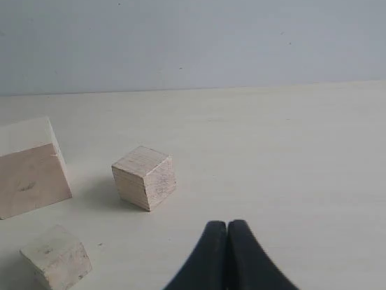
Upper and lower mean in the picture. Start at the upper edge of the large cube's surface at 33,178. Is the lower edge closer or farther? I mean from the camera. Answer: Farther.
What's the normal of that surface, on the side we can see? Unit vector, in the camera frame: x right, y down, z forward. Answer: (0.37, 0.46, -0.80)
